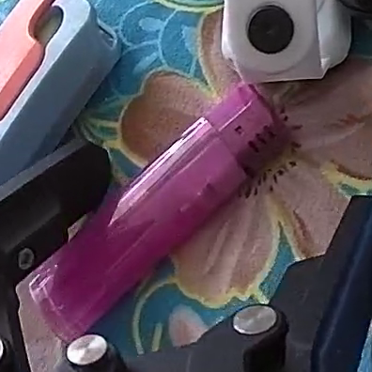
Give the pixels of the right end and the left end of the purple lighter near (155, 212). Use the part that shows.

(272, 106) and (44, 321)

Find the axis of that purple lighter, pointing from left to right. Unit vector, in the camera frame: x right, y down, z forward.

(0.74, -0.65, -0.18)

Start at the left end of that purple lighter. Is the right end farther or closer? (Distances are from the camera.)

Closer.

